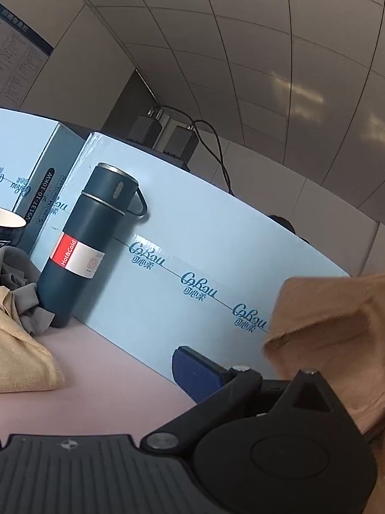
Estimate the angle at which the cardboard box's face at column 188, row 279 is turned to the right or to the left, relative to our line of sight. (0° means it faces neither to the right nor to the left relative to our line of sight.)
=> 2 deg left
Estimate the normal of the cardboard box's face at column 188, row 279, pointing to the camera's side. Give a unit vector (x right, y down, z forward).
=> (-0.02, -0.03, -1.00)
